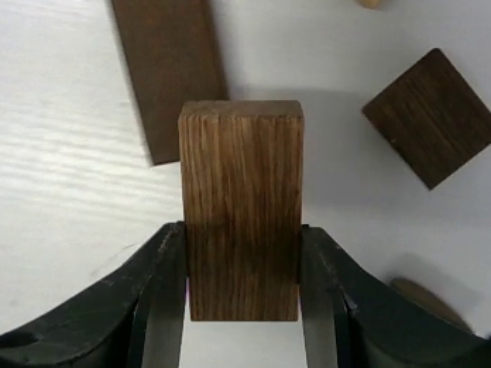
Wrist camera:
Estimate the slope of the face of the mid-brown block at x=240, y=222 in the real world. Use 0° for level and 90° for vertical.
2 degrees
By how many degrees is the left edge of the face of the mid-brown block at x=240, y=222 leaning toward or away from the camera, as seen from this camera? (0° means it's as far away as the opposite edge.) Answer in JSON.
{"direction": "away", "degrees": 4}
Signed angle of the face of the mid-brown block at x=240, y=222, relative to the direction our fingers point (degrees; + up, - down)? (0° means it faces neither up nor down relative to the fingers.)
31
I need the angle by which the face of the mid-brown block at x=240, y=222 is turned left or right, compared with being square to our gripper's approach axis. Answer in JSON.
{"direction": "left", "degrees": 3}
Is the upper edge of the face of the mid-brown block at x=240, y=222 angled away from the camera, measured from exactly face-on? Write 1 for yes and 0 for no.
0
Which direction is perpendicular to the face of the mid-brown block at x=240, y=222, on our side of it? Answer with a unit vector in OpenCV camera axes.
x=-0.06, y=0.35, z=-0.93
